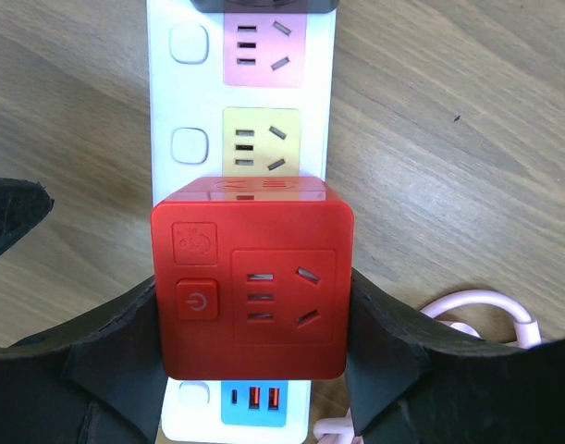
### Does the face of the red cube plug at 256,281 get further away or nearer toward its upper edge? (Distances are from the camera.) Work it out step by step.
Normal (right, down, forward): (0.05, 0.23, -0.97)
Result: Nearer.

